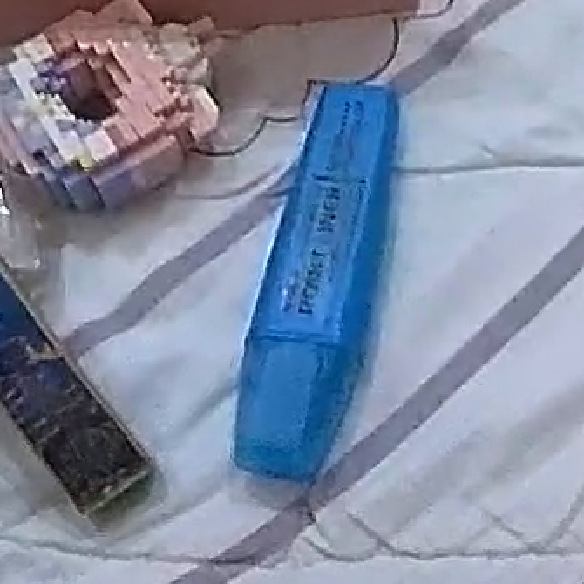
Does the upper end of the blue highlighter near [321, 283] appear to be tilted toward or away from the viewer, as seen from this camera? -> Away
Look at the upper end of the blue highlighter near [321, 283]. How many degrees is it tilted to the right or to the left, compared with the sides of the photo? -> Right by 12 degrees
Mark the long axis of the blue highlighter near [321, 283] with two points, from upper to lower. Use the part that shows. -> [361, 80] and [276, 483]
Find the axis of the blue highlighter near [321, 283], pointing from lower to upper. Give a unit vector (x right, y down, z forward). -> x=0.19, y=-0.89, z=0.41
